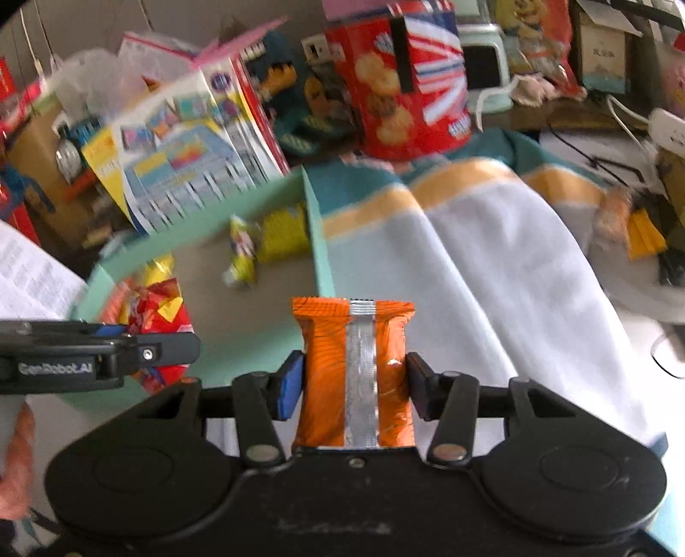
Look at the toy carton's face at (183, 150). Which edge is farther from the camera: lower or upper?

the lower edge

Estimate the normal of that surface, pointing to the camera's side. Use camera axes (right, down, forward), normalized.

x=0.07, y=0.74, z=-0.66

